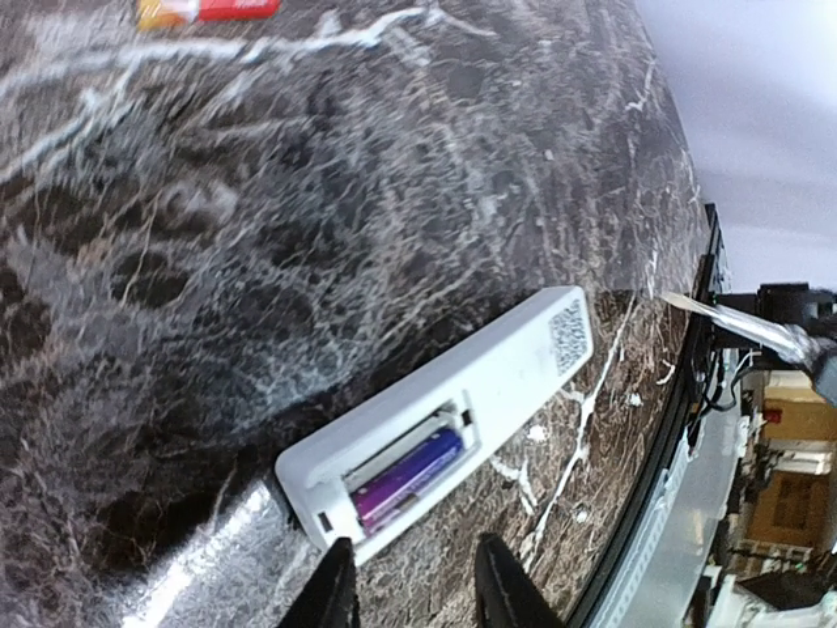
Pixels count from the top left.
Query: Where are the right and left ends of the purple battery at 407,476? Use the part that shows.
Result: 458,436 and 355,515
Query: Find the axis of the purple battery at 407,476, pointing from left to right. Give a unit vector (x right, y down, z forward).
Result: (0.70, -0.38, 0.60)
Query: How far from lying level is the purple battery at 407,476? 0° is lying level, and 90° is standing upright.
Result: 1°
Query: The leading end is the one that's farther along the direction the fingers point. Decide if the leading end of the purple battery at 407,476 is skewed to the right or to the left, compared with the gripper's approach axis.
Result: right
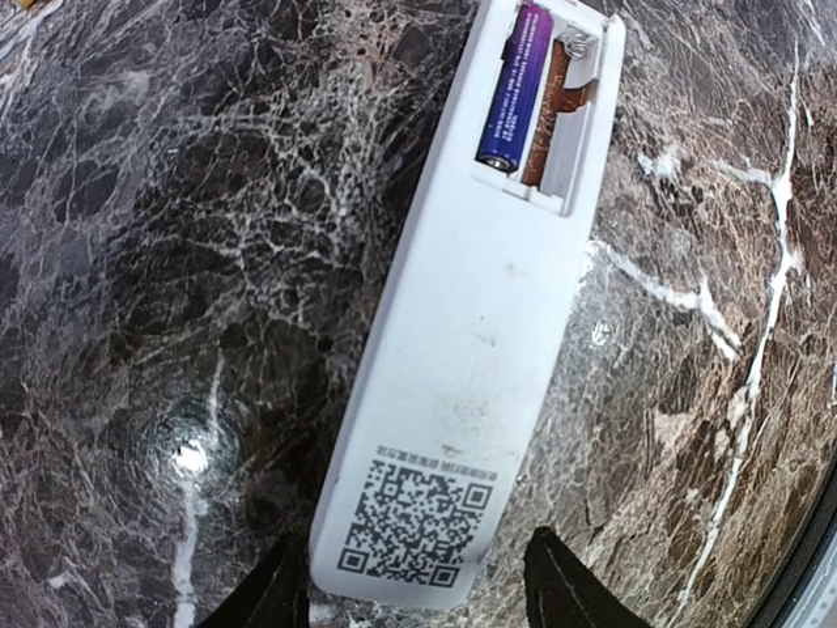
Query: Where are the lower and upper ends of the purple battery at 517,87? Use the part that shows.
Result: 495,169 and 539,5
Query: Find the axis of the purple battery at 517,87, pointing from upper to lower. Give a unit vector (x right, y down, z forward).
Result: (-0.30, 0.95, -0.05)
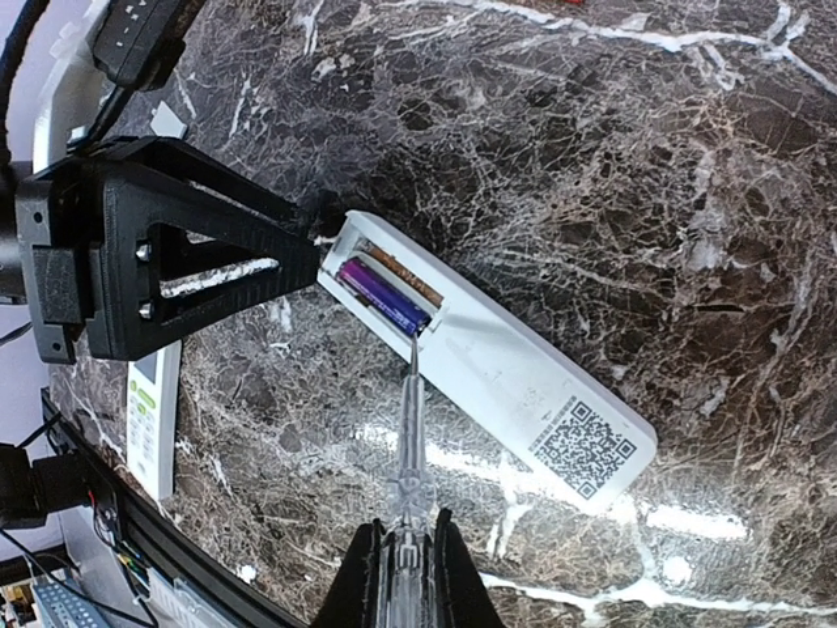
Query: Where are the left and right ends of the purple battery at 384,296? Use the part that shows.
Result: 345,263 and 423,329
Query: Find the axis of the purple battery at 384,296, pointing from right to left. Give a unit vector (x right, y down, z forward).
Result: (-0.70, -0.59, 0.40)
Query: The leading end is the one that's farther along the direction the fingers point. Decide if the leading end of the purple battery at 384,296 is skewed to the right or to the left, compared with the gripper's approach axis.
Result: left
